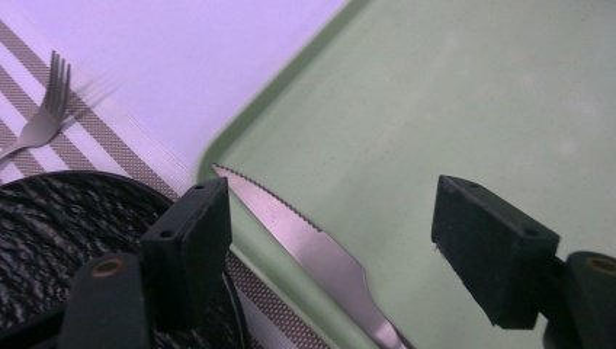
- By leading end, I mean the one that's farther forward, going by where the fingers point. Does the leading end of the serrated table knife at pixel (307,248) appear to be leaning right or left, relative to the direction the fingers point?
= Left.
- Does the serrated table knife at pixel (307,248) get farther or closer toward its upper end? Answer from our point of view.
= Farther.
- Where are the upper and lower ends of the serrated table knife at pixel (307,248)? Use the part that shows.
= (219,158) and (407,348)
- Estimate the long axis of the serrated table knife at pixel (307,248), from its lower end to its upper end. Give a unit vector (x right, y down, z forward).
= x=-0.70, y=-0.65, z=0.28
